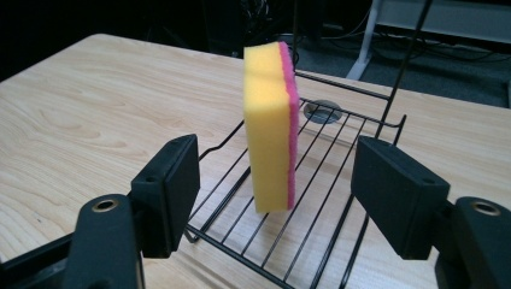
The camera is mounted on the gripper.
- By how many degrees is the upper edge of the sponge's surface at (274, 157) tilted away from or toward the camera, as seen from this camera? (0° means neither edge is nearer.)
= 48° toward the camera
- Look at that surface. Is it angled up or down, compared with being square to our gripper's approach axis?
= down
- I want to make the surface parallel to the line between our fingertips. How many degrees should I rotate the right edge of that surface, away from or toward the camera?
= turn it 1° toward the camera
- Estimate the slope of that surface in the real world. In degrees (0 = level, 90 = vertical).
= 88°
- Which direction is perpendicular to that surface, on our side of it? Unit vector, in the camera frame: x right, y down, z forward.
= (0.02, 0.71, -0.71)
